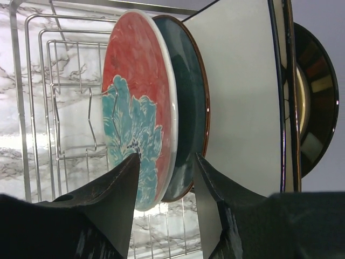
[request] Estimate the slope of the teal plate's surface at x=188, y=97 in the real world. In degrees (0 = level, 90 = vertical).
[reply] 72°
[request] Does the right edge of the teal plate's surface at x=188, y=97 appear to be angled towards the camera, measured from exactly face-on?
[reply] Yes
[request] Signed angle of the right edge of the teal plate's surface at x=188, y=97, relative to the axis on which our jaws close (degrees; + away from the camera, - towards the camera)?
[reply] -53
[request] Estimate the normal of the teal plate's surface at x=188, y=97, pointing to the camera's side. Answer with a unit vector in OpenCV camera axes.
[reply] x=-0.81, y=0.06, z=-0.59
